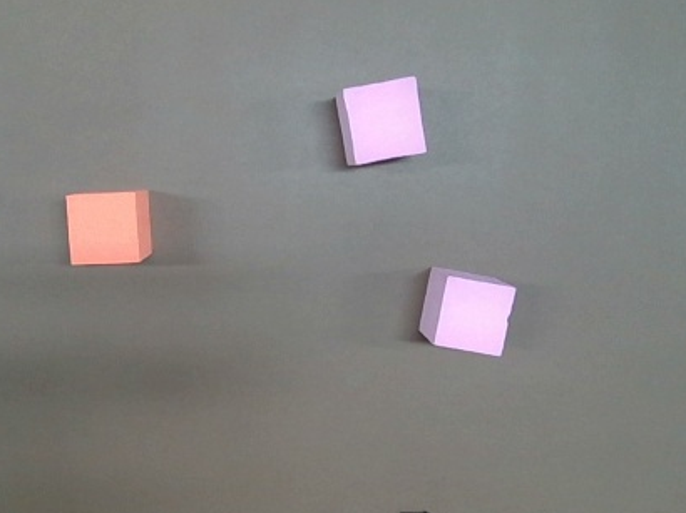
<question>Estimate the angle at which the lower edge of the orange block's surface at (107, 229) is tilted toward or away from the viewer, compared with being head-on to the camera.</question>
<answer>Away by 5°</answer>
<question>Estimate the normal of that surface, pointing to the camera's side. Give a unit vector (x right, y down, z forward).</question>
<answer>(0.06, 0.12, -0.99)</answer>
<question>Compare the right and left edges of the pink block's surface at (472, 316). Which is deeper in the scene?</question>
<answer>Right</answer>
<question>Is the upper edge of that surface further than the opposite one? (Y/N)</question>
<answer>N</answer>
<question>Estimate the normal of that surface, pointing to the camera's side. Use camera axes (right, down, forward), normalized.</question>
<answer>(0.13, 0.11, -0.99)</answer>
